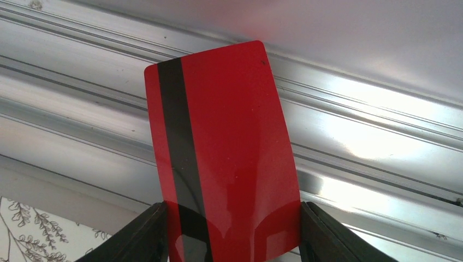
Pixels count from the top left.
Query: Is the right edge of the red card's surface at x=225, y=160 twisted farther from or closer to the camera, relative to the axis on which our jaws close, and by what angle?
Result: 0°
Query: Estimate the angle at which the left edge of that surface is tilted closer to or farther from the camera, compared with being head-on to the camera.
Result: 4° farther
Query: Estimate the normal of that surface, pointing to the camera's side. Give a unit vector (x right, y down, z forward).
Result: x=-0.04, y=-0.19, z=-0.98
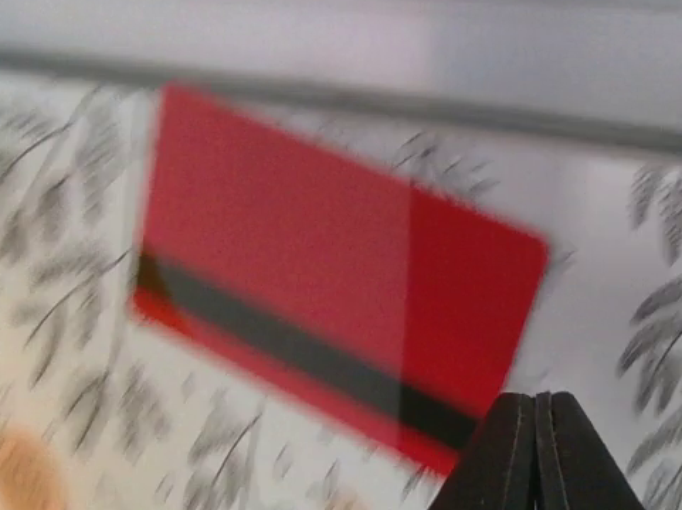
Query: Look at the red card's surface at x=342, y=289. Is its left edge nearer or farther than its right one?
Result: farther
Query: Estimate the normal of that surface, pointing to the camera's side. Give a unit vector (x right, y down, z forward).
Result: x=-0.57, y=0.22, z=-0.79
